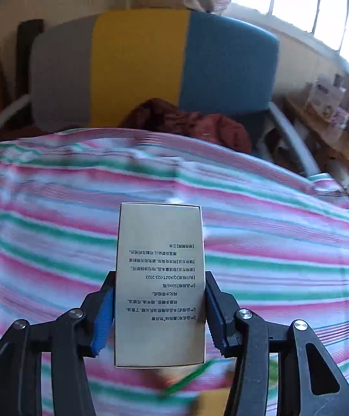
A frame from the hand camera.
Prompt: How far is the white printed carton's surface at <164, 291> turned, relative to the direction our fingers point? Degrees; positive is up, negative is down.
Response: 38

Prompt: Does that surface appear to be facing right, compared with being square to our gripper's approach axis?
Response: yes

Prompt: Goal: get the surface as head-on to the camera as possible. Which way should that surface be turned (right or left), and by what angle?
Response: turn it 11° left

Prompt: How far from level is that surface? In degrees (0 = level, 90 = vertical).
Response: 11°

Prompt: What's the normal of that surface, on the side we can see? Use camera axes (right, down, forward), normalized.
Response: x=0.23, y=-0.46, z=-0.86

